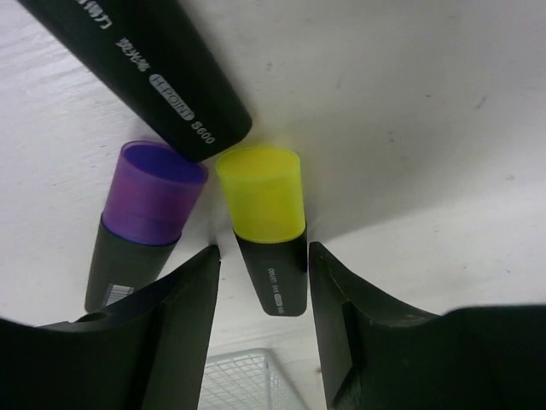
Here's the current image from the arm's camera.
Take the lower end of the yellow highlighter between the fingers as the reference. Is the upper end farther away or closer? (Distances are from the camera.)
Closer
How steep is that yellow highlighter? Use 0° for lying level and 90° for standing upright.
3°
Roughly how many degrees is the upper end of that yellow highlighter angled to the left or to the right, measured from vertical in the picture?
To the left by 10°
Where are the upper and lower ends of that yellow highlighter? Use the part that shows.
column 254, row 145 and column 285, row 317
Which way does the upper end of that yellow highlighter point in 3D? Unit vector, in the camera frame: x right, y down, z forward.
[-0.11, -0.71, -0.69]
